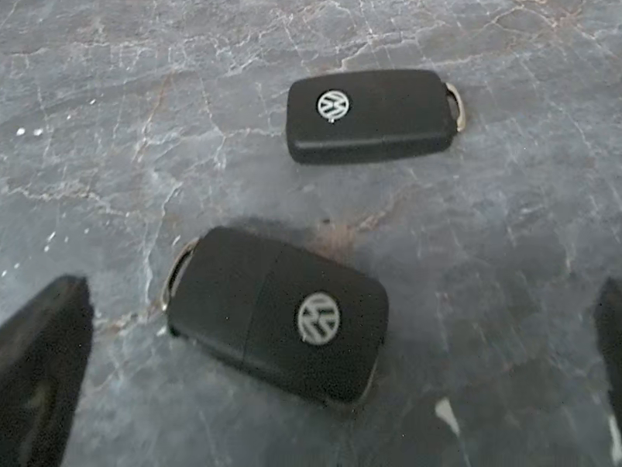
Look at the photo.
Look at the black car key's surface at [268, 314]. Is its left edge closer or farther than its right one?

farther

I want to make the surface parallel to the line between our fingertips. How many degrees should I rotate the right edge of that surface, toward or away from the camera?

turn it 3° away from the camera

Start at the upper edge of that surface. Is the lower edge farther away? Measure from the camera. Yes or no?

no

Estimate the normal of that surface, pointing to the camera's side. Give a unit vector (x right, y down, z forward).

x=-0.11, y=-0.41, z=-0.91

